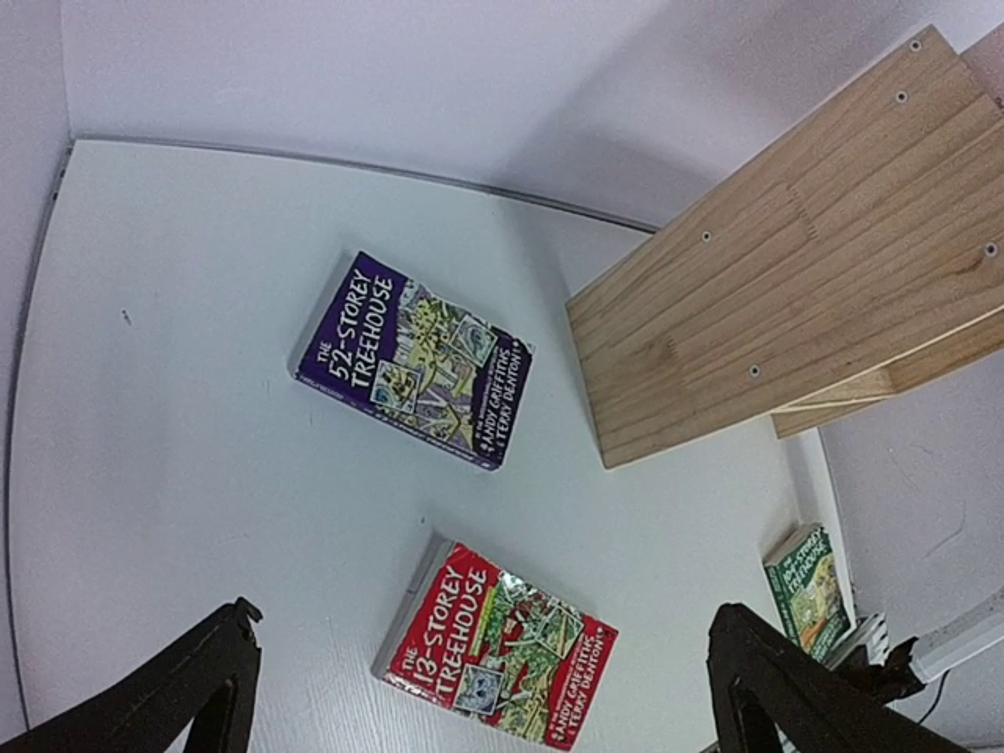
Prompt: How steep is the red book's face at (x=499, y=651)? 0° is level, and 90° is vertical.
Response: 2°

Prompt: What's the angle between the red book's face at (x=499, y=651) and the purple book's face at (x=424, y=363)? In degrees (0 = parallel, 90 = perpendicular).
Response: 0°

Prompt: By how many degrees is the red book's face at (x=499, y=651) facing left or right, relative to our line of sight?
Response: right by 30°

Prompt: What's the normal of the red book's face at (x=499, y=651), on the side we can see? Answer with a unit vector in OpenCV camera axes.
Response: (0.50, -0.32, -0.80)

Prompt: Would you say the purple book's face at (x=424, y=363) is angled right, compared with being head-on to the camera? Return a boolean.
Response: true

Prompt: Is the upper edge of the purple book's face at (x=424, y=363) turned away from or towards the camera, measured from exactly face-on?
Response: away

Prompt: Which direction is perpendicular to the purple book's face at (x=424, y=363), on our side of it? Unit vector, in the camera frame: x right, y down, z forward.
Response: (0.50, -0.33, -0.80)

